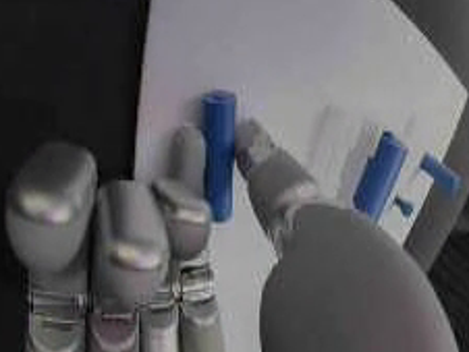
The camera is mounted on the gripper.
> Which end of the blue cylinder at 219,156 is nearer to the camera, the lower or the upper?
Upper.
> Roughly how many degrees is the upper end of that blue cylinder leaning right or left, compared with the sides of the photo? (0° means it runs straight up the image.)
Left by 2 degrees.
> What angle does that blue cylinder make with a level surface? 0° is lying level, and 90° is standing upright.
6 degrees.
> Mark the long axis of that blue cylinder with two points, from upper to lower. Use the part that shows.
217,91 and 222,220
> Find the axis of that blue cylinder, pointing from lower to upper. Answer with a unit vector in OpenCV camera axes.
(0.00, -0.79, -0.62)
